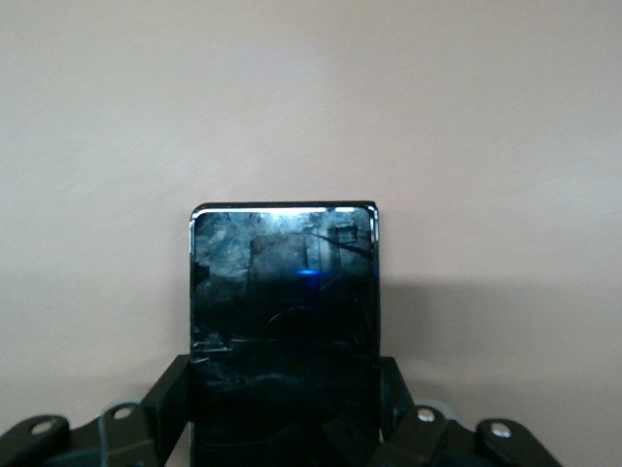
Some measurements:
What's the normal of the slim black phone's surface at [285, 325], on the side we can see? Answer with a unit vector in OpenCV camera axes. [0.01, -0.03, -1.00]
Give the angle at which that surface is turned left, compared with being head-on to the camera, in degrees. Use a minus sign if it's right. 3
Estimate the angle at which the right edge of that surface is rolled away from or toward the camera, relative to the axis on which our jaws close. 0°.
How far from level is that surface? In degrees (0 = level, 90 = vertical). 1°.
